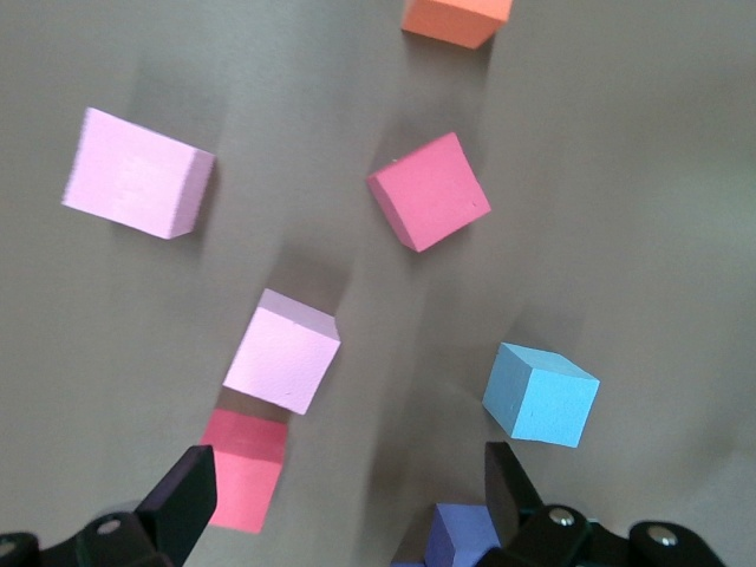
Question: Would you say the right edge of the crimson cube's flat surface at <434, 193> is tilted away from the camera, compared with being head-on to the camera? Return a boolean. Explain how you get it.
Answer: Normal (right, down, forward): (0.12, 0.23, -0.97)
Result: True

